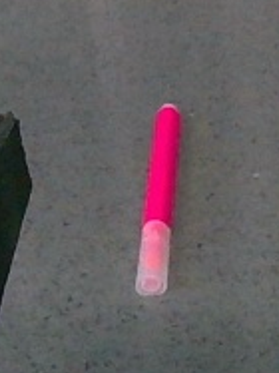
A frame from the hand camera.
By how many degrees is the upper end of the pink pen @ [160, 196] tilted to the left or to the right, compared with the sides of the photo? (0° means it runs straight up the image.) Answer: to the right by 6°
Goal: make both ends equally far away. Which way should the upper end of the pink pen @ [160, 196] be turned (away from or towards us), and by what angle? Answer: turn it towards us by 44°
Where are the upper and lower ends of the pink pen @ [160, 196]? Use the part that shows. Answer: [169, 104] and [150, 294]
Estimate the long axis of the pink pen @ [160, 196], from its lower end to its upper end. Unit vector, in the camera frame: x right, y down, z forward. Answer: (0.08, -0.72, 0.69)
